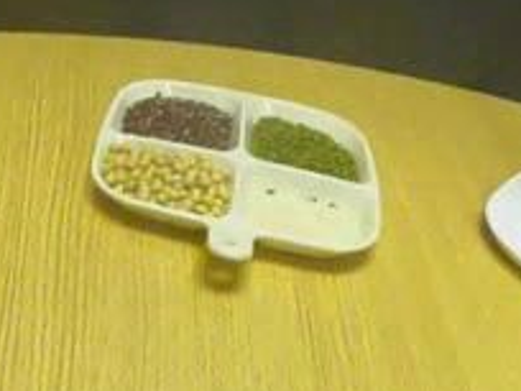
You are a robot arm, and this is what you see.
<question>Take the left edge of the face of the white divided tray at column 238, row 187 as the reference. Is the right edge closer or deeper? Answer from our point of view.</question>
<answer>deeper</answer>
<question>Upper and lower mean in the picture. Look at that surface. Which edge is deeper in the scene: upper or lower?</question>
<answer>upper</answer>
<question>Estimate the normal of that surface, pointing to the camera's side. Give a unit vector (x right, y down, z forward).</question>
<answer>(0.19, -0.83, -0.52)</answer>
